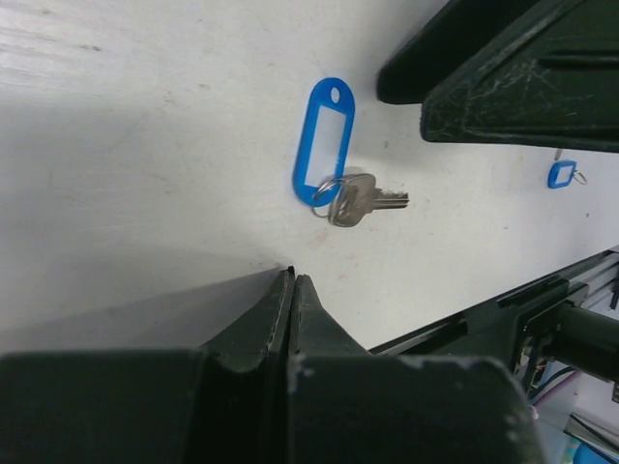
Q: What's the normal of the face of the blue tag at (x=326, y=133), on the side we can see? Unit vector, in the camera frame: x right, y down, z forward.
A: (0.64, 0.23, -0.74)
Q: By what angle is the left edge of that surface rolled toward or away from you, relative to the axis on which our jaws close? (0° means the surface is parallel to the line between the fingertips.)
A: 40 degrees toward
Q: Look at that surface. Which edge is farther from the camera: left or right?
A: right
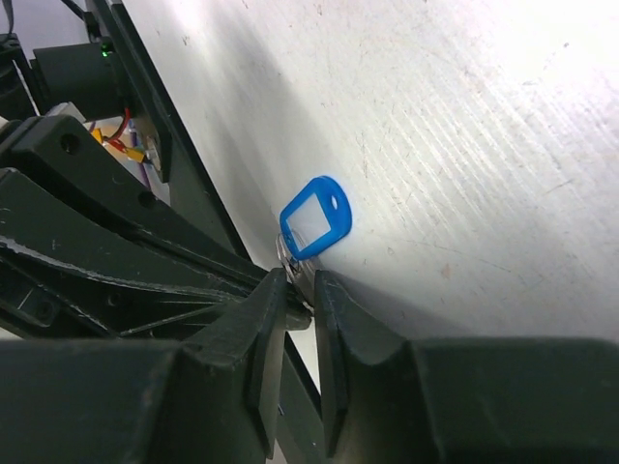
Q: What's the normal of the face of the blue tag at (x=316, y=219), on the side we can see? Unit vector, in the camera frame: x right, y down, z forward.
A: (-0.83, 0.28, -0.48)
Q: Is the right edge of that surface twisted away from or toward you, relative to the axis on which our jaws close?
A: toward
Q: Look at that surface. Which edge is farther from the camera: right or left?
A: left
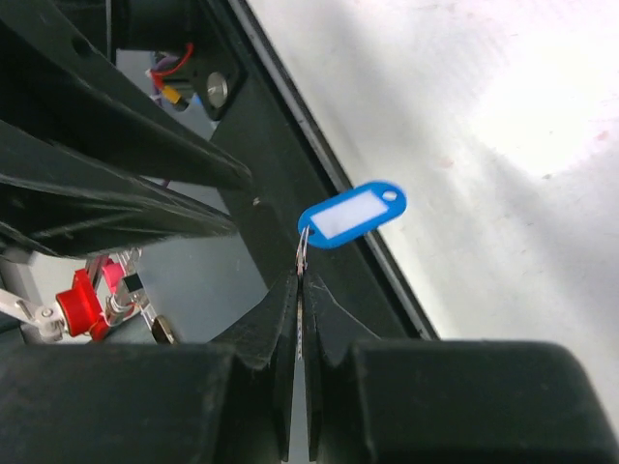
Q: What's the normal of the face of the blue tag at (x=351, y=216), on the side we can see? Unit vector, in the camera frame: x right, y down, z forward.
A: (-0.01, -0.53, -0.85)
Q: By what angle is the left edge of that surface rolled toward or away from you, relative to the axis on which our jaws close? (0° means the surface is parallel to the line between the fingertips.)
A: 1 degree away
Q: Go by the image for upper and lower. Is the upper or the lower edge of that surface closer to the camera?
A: lower
